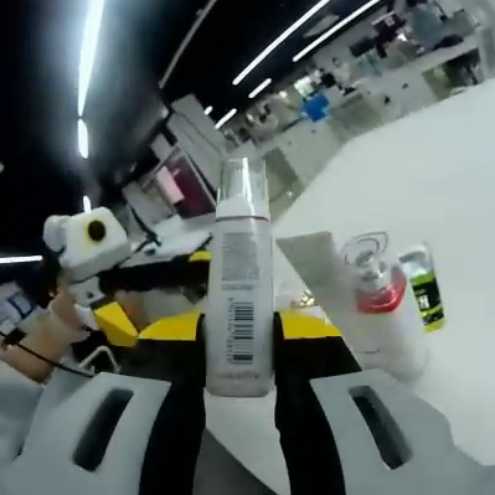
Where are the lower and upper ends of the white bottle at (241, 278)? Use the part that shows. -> (238, 396) and (244, 158)
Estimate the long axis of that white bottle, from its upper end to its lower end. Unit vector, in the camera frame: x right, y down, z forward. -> [-0.01, 0.91, -0.41]
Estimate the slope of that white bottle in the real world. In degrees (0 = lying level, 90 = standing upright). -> 33°
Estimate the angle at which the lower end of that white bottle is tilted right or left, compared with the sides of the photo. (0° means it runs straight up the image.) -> left by 1°
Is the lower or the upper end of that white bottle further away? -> the upper end
